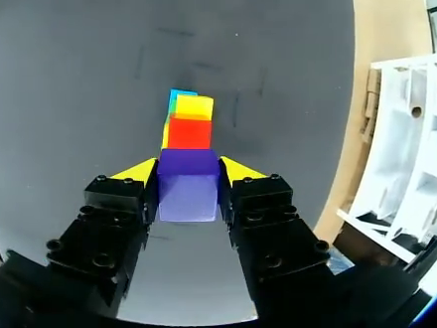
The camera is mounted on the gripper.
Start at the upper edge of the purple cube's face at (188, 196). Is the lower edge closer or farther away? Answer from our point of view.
farther away
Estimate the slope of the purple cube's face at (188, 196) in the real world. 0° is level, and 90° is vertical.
5°
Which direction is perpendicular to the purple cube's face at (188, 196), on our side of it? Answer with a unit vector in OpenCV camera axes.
x=0.16, y=0.42, z=-0.89
